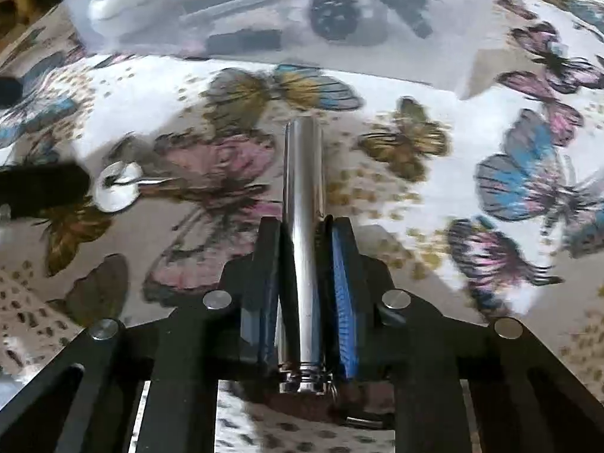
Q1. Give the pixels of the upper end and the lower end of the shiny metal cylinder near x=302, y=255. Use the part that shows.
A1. x=306, y=116 and x=298, y=392

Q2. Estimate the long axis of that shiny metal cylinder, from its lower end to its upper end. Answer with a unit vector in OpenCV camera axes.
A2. [0.03, -0.84, 0.54]

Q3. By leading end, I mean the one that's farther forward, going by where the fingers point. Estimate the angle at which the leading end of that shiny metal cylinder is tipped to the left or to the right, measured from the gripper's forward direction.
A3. right by 2°

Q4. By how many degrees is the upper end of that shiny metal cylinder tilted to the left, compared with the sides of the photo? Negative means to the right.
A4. -2

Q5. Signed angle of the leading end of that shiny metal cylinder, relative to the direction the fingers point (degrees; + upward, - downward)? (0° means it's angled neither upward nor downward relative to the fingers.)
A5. 29

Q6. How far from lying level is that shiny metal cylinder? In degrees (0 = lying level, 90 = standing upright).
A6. 4°

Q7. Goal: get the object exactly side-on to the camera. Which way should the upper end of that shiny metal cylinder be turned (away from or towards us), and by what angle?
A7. turn it towards us by 33°

